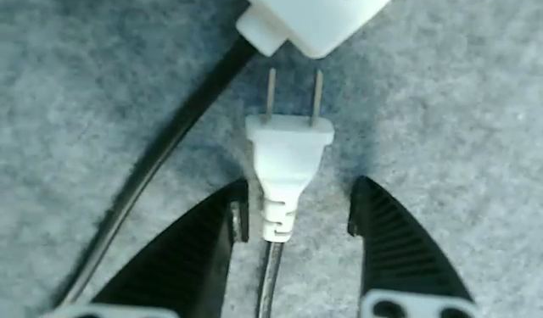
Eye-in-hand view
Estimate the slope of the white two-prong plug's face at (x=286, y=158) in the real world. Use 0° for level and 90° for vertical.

5°.

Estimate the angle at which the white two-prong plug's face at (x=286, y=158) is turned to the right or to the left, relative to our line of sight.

3° to the right.

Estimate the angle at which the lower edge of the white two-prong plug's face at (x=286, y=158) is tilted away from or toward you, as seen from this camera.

29° away from me.

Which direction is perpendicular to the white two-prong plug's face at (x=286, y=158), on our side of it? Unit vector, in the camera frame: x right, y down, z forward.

[0.01, 0.49, -0.87]

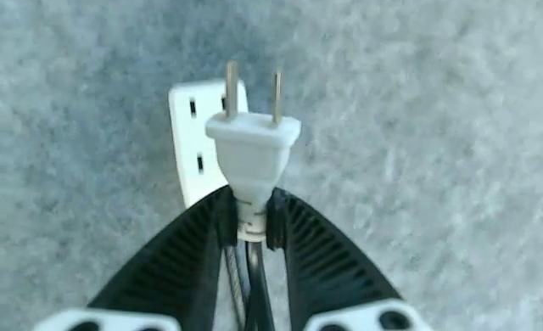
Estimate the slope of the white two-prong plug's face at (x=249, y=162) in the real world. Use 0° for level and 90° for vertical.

46°.

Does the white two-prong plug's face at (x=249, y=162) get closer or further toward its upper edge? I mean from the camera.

Closer.

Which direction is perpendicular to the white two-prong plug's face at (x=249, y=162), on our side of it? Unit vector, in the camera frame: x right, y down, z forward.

[-0.21, 0.65, -0.73]

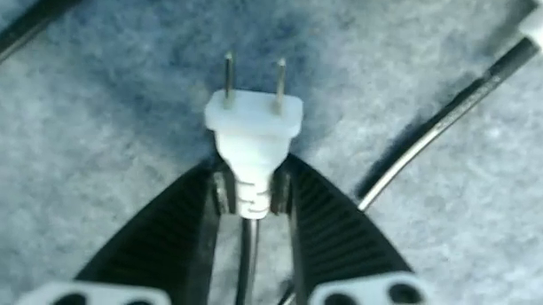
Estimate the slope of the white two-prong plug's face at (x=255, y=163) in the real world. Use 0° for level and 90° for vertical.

10°.

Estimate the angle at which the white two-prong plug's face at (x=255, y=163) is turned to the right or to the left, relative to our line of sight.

6° to the left.

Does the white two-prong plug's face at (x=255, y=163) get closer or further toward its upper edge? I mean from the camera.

Closer.

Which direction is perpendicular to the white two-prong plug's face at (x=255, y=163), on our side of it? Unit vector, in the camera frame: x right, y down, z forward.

[-0.04, 0.66, -0.75]

